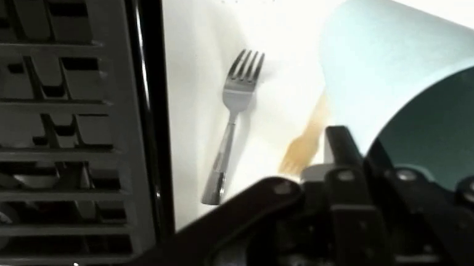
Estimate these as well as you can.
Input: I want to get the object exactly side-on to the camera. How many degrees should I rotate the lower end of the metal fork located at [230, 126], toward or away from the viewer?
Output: turn it 43° toward the viewer
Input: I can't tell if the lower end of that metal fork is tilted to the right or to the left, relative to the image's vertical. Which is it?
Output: to the left
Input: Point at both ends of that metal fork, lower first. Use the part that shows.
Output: [210, 205] and [250, 50]
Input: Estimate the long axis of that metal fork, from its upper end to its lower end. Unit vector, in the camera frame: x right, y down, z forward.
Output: x=-0.20, y=0.72, z=0.67
